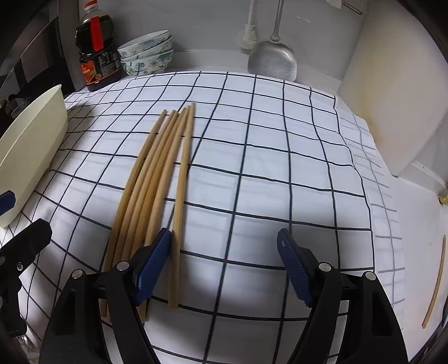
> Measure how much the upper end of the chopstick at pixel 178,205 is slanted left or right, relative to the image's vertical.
6° right
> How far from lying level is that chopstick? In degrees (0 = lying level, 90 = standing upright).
0°
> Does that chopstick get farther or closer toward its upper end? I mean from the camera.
Farther
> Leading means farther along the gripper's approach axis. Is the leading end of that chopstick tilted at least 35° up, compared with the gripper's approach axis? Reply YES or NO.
YES
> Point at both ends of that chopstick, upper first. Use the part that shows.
194,103 and 174,308
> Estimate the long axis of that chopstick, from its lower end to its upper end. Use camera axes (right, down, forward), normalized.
[-0.03, -0.82, 0.57]
